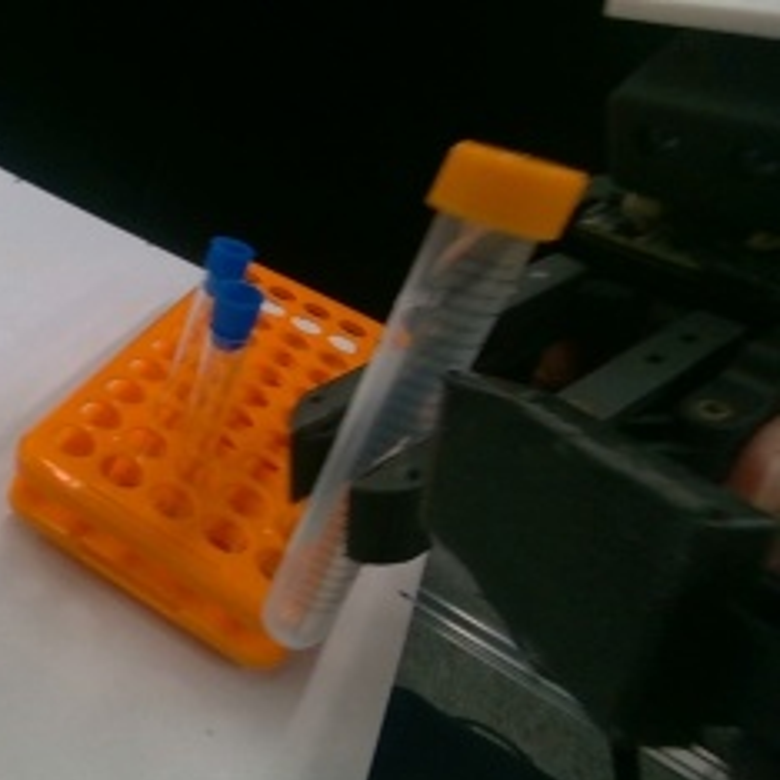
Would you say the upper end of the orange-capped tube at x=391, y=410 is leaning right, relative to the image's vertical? Yes
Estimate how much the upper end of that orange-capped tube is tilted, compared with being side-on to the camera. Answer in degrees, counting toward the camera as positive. 21
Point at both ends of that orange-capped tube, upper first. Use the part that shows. x=528, y=158 and x=267, y=634
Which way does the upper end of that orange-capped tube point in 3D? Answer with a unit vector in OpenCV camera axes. x=0.42, y=-0.86, z=-0.29
